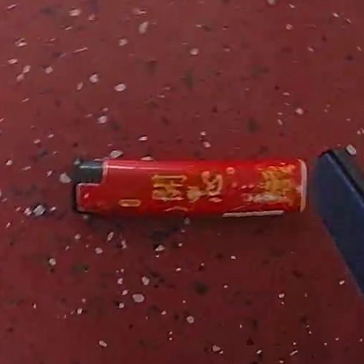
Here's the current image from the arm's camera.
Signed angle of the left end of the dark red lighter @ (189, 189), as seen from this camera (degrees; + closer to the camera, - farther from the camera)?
3
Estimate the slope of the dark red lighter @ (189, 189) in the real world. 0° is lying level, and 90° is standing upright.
1 degree
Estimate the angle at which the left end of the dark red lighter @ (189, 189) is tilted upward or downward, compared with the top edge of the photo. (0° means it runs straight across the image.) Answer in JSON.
{"direction": "none", "degrees": 0}
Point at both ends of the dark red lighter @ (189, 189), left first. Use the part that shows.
(70, 186) and (307, 185)
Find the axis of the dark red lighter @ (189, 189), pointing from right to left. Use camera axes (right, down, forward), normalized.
(-1.00, -0.01, -0.03)
